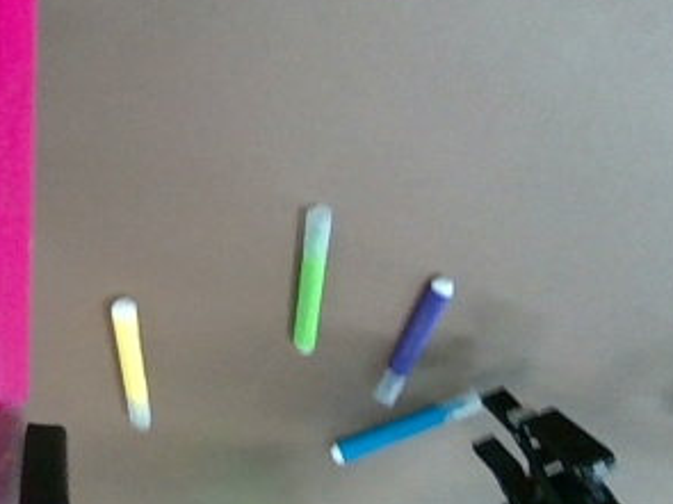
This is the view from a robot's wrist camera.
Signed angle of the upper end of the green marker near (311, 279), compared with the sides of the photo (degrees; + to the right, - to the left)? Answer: 6
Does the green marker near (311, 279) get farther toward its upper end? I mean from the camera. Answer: No
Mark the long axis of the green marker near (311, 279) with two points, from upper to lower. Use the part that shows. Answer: (319, 205) and (303, 354)
